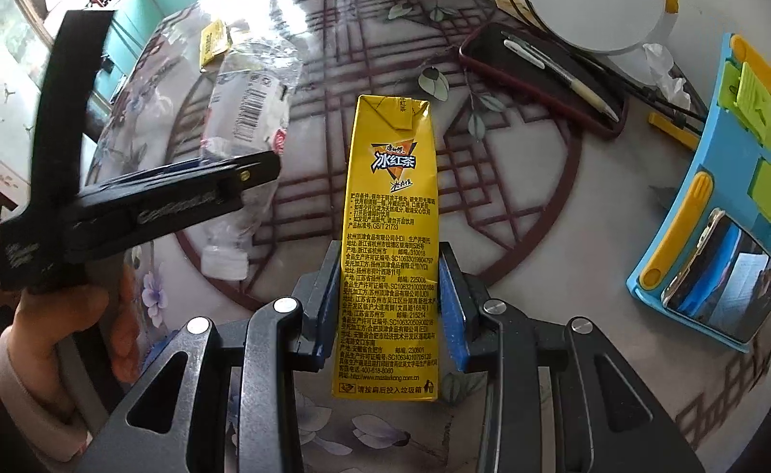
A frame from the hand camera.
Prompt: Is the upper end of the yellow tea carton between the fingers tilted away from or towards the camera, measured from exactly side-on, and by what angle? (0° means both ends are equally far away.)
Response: 13 degrees away

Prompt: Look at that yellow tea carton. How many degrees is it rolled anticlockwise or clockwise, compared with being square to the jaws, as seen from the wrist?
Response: 1 degree clockwise

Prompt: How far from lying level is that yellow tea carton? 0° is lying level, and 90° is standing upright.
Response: 3 degrees

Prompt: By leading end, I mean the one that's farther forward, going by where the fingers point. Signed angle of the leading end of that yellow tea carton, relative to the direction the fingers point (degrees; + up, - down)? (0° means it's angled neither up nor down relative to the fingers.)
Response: 50

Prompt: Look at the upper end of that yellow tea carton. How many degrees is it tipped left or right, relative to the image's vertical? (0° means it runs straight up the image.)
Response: 1 degree right

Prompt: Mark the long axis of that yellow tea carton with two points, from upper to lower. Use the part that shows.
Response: [392, 95] and [387, 401]

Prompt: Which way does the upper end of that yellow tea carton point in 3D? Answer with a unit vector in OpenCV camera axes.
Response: x=0.02, y=-0.98, z=0.22

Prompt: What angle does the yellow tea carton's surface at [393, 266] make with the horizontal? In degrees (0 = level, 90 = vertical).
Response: 12 degrees

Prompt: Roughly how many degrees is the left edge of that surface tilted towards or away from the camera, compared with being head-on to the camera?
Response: 5 degrees towards

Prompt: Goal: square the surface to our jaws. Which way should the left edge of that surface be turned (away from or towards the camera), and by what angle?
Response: turn it 3 degrees away from the camera

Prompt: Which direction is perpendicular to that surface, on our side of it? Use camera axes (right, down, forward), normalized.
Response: x=0.06, y=-0.22, z=-0.97

